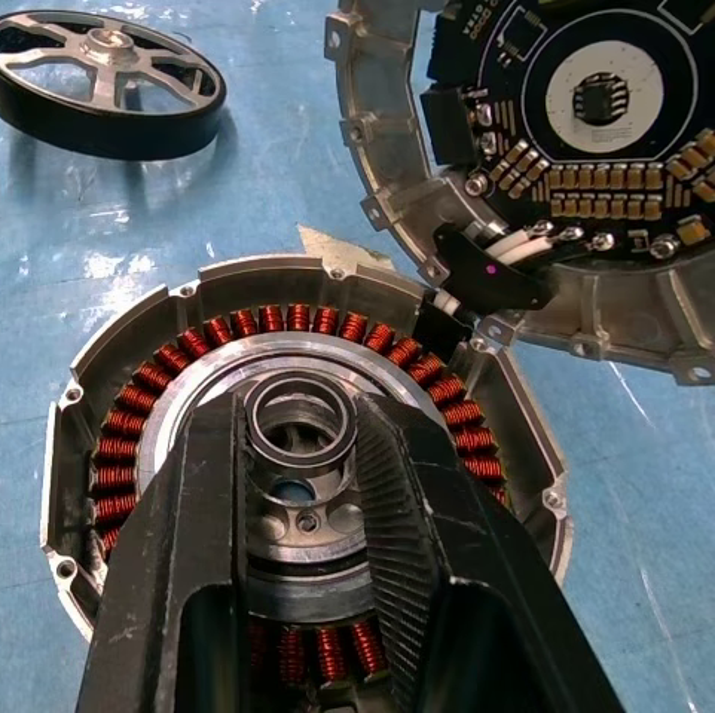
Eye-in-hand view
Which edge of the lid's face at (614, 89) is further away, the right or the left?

the left edge

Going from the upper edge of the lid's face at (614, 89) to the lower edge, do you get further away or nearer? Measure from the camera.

further away

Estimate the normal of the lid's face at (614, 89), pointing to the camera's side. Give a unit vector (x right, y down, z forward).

(-0.56, 0.46, -0.69)

